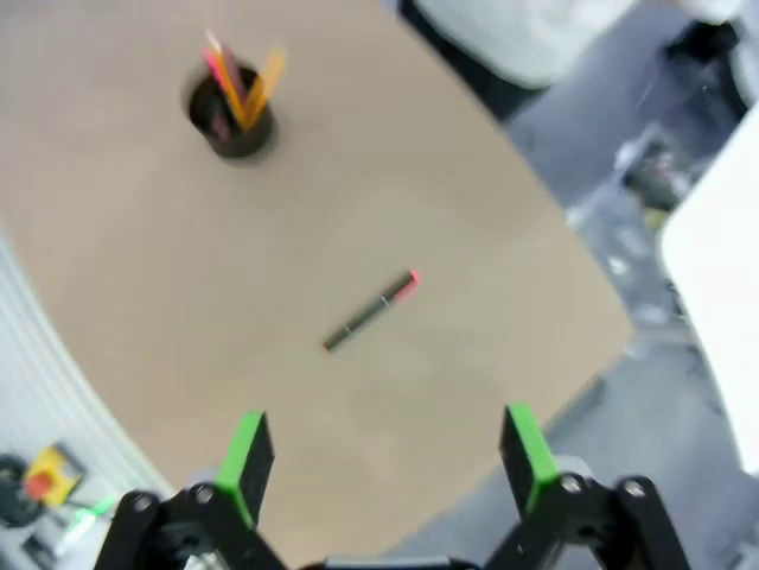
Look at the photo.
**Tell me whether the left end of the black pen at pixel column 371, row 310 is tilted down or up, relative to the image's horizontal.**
Down.

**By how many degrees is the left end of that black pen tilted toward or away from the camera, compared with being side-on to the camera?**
3 degrees toward the camera.

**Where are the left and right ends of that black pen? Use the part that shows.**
column 324, row 347 and column 419, row 273

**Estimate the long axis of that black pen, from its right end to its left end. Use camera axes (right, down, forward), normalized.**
(-0.79, 0.61, -0.11)

